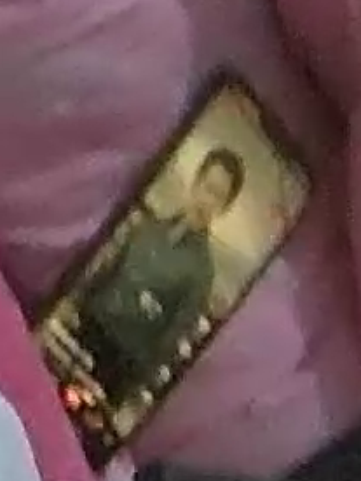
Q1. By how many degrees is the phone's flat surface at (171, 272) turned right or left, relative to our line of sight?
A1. right by 30 deg

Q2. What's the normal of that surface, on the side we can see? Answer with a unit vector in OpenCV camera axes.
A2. x=0.50, y=0.21, z=-0.84

